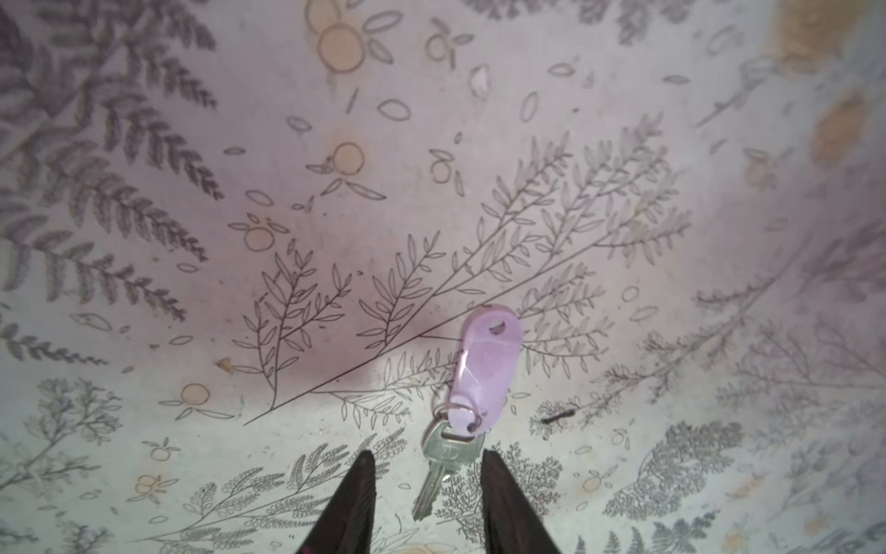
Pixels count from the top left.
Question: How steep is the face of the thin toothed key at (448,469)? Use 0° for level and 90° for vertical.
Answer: 4°.

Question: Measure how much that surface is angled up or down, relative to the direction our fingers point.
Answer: Up by 2°.

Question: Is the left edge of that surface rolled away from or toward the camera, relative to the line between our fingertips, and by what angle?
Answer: Toward by 8°.

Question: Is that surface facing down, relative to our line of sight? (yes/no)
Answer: Yes.

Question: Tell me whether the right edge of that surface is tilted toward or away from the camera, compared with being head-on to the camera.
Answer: Away.

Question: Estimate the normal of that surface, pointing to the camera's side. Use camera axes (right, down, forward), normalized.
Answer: (0.18, 0.37, -0.91)

